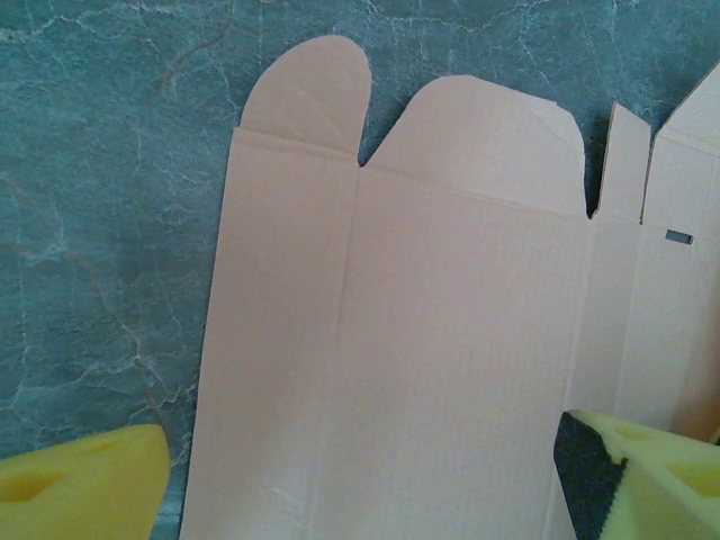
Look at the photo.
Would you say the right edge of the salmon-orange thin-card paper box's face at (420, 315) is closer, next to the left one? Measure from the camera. Nope
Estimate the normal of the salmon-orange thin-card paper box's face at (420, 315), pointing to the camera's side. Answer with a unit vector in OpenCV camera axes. [0.39, 0.06, -0.92]
